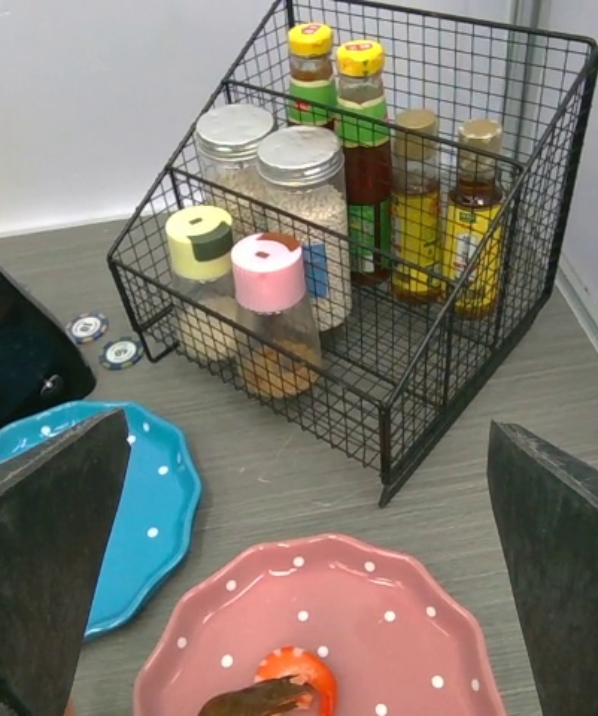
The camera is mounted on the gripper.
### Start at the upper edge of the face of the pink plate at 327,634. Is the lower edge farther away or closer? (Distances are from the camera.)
Closer

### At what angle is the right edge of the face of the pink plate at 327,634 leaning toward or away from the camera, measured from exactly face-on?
Toward by 5°

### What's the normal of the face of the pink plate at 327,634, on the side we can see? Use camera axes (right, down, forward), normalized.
x=-0.11, y=-0.68, z=-0.72

